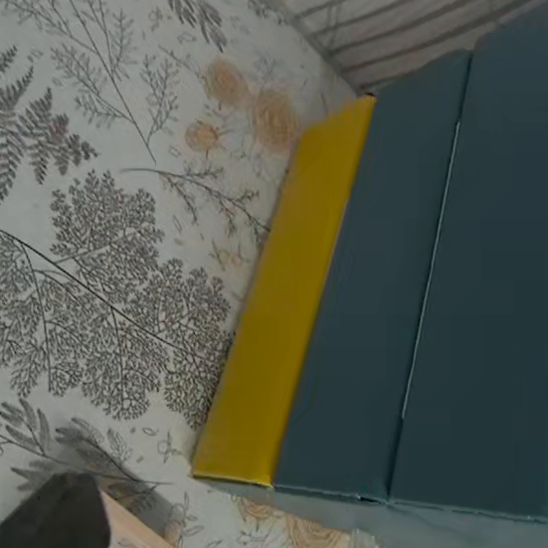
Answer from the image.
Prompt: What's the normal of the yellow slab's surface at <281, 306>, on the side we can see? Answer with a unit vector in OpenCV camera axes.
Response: x=-0.79, y=-0.43, z=-0.44

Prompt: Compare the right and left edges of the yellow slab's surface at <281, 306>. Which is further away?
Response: left

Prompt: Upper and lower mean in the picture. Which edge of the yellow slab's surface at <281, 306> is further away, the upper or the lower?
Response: upper

